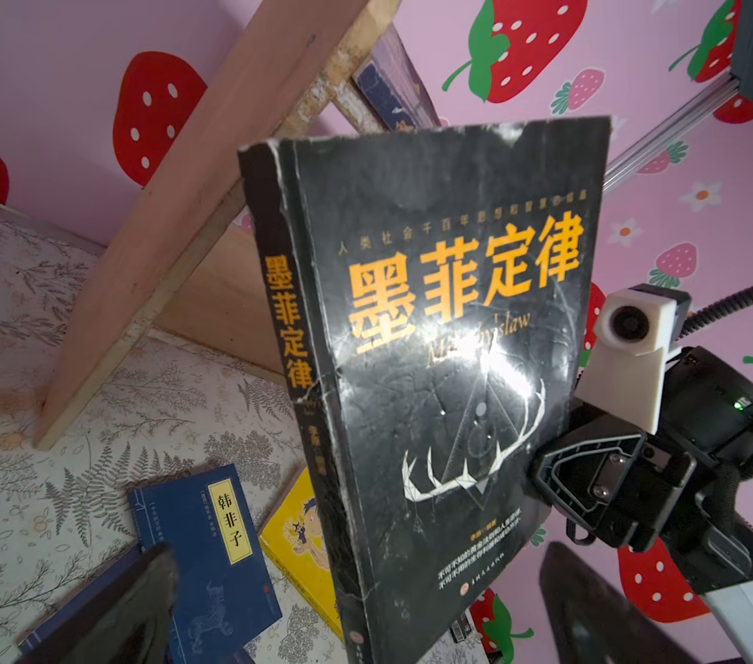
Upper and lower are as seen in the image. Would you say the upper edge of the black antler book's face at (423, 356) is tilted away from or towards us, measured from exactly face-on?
Towards
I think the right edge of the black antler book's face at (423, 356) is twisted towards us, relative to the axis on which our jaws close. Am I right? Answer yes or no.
No
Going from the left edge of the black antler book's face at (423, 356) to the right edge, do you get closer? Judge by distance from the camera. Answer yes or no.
No
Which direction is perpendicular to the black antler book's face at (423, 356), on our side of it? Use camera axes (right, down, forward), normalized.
x=0.58, y=0.21, z=-0.78
